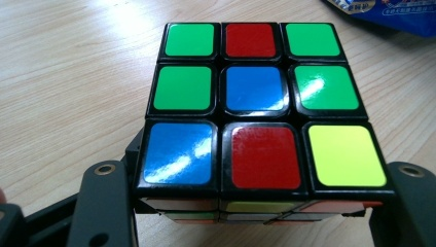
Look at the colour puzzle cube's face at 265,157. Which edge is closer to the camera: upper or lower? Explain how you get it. Normal (right, down, forward): [-0.02, -0.47, -0.88]
Result: Lower
